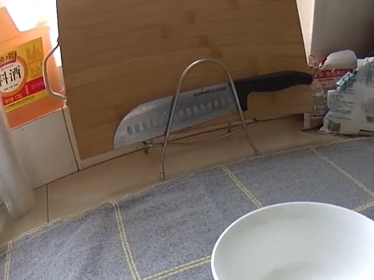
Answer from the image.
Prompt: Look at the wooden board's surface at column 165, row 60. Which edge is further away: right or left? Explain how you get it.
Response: Normal (right, down, forward): x=0.28, y=-0.04, z=-0.96
Result: the right edge

